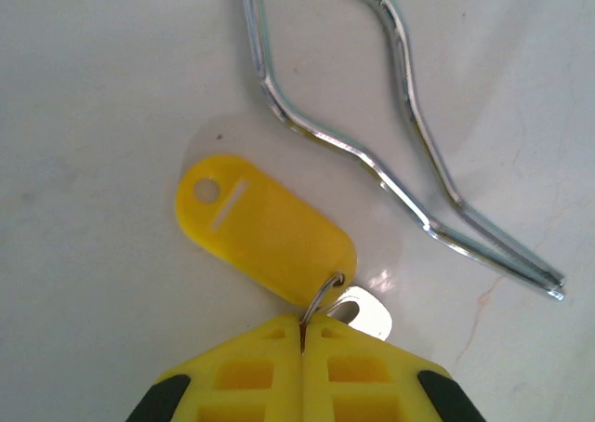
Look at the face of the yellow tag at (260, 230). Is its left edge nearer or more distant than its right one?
nearer
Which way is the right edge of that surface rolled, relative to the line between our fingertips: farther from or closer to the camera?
farther
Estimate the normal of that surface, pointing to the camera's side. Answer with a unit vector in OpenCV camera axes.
x=0.29, y=0.11, z=-0.95
